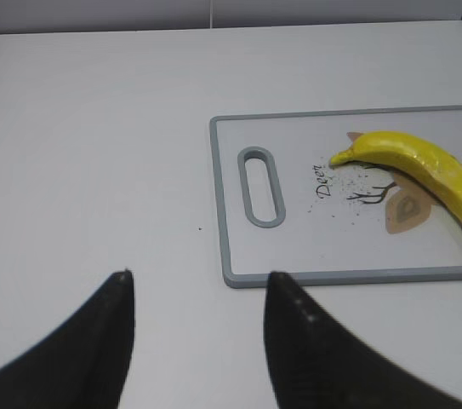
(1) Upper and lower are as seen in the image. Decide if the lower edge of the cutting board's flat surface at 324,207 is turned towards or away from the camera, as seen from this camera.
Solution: Towards.
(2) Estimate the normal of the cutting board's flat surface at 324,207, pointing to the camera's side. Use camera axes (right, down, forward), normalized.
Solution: (0.03, -0.63, -0.78)
